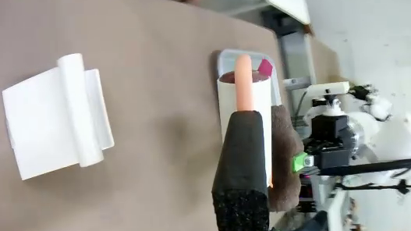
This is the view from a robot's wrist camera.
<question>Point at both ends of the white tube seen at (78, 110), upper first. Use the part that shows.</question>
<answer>(69, 55) and (92, 164)</answer>
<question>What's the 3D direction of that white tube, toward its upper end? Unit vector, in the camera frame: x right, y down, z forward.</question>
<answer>x=-0.21, y=-0.98, z=-0.04</answer>
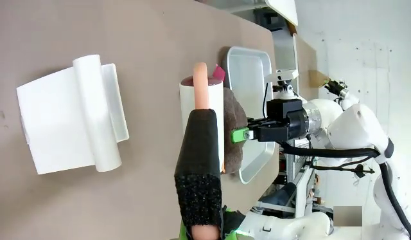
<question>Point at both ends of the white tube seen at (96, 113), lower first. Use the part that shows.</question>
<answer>(110, 169) and (86, 56)</answer>
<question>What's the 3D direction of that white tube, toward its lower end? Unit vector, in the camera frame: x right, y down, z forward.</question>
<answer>x=0.12, y=0.97, z=0.19</answer>
